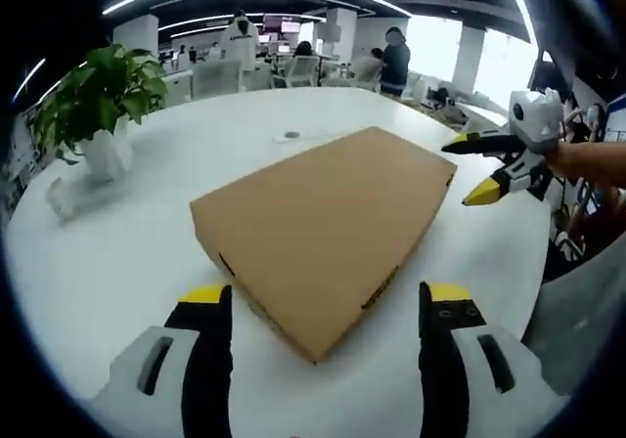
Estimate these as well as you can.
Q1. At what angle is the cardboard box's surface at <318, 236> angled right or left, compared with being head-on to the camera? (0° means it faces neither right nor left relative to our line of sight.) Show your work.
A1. Normal (right, down, forward): (0.06, -0.67, -0.74)
Result: right by 6°

